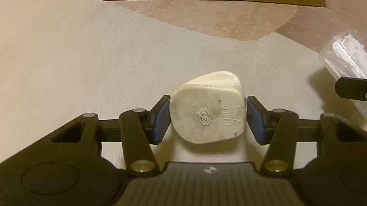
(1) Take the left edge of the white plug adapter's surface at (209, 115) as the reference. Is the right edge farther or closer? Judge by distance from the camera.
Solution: Closer.
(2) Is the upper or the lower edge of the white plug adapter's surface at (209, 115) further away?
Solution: Lower.
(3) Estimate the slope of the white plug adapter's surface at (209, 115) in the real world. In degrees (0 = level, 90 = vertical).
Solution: 51°.
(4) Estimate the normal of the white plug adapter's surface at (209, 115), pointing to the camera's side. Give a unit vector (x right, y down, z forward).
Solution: [-0.25, 0.36, -0.90]
